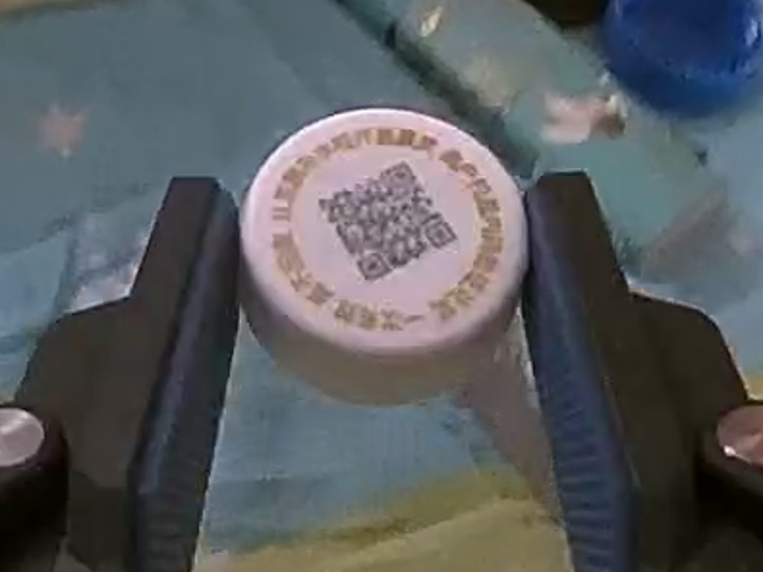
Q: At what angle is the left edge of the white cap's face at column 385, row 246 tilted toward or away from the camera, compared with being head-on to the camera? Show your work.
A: Normal (right, down, forward): (0.08, -0.37, -0.92)
Result: toward by 5 deg
